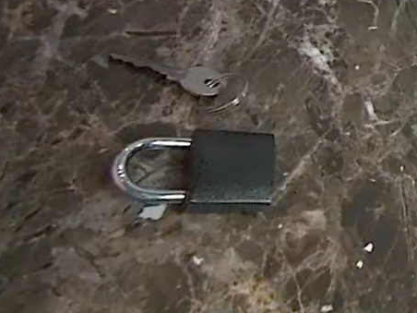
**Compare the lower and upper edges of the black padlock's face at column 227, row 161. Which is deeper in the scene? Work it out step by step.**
Normal (right, down, forward): (0.18, -0.48, -0.86)
Result: upper

